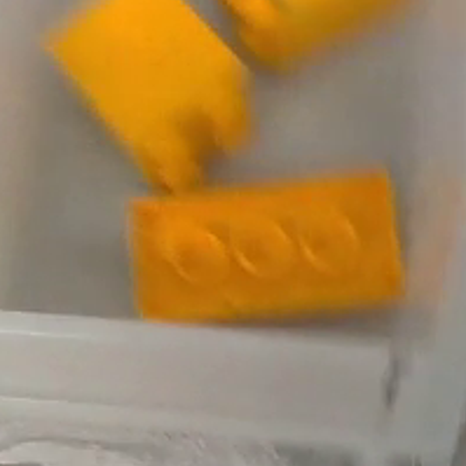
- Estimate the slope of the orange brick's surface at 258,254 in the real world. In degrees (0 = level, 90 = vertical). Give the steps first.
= Normal (right, down, forward): (-0.04, -0.30, -0.95)
Up: (-0.03, -0.31, -0.95)
Result: 1°
